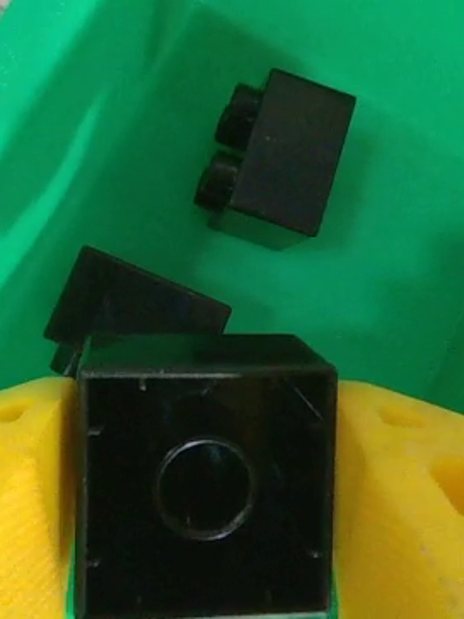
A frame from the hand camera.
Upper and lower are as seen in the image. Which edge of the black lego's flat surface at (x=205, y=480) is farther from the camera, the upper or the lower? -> the lower edge
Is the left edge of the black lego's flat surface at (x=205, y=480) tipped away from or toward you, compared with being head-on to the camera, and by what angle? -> 5 deg toward me
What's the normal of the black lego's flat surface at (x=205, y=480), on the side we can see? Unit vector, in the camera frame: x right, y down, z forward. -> x=0.12, y=0.12, z=-0.99
